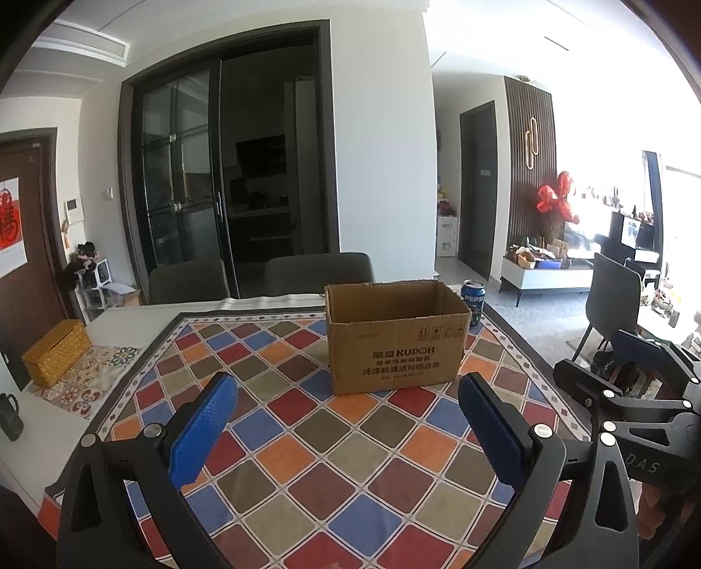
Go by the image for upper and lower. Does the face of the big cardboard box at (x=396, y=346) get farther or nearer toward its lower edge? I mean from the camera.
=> farther
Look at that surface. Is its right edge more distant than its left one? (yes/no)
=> yes
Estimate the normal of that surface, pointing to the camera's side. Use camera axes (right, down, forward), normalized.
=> [0.08, 0.40, -0.91]
